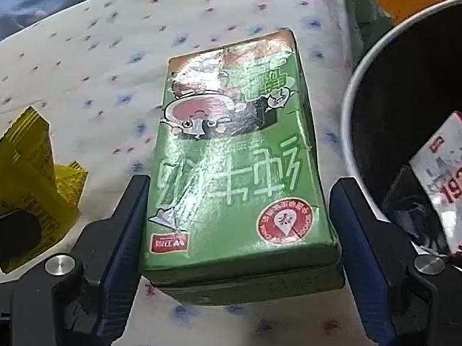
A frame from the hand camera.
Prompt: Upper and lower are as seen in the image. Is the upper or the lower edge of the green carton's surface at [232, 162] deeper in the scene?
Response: Upper

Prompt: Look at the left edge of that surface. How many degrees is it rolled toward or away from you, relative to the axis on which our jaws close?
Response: 16° away

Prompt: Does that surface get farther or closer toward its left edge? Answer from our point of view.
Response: Farther

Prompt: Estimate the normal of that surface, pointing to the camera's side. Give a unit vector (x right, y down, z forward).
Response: (-0.28, -0.54, -0.79)

